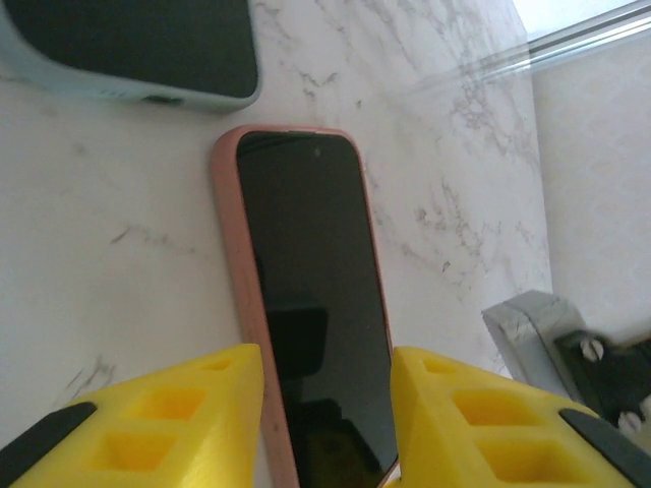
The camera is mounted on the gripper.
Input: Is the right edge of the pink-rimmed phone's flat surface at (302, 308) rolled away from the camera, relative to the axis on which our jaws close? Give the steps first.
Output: Normal (right, down, forward): x=0.78, y=-0.08, z=-0.62
Line between the fingertips: x=1.00, y=0.01, z=-0.01
Result: yes
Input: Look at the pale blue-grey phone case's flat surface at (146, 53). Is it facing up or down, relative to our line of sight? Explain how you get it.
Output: Normal (right, down, forward): x=0.78, y=-0.08, z=-0.62
Result: up
